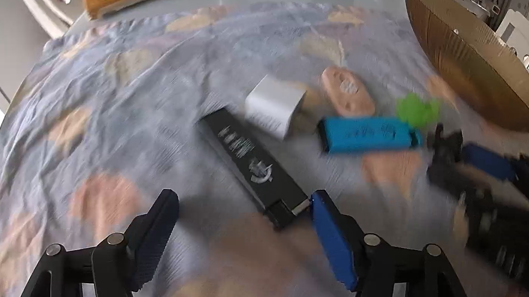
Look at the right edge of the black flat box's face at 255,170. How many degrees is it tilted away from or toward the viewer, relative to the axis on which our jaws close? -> 1° toward
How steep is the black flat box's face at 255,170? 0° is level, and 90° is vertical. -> 1°
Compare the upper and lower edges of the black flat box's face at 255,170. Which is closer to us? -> Lower
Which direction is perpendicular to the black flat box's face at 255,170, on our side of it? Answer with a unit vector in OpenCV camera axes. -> [0.08, -0.54, -0.84]
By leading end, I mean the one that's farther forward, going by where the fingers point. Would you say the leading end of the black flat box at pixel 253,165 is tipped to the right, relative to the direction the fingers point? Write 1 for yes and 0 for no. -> 0
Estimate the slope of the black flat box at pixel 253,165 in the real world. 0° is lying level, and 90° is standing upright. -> 1°
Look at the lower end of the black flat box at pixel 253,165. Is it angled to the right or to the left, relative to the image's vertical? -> Right
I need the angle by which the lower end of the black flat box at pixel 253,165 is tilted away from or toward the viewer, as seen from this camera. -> 24° toward
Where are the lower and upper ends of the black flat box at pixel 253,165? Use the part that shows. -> 295,220 and 211,110
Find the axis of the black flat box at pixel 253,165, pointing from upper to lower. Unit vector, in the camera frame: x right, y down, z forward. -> [0.58, 0.71, -0.40]
